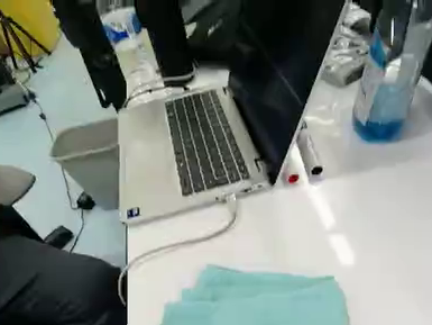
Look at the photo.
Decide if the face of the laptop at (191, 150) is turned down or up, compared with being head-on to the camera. Up.
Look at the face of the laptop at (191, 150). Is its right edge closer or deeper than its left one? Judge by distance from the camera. Closer.
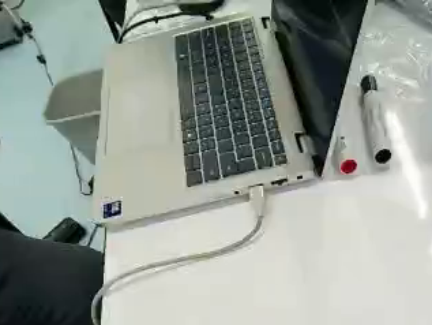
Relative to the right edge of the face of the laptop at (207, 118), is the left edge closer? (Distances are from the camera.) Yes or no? No.
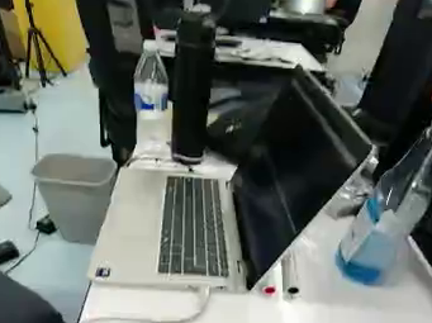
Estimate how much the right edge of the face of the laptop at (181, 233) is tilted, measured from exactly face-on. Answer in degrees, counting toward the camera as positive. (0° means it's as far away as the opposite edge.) -5
